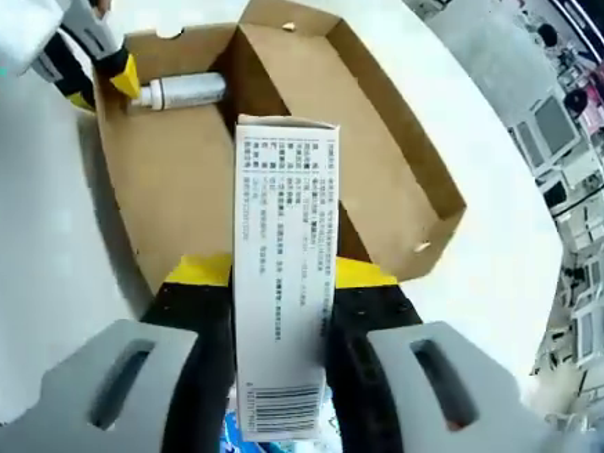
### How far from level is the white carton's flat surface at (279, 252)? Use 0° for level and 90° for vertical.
27 degrees.

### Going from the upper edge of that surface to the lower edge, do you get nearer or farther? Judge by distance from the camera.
Farther.

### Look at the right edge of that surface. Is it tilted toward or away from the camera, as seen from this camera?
Away from the camera.

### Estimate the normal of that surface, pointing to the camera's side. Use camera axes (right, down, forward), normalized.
[0.24, 0.16, -0.96]

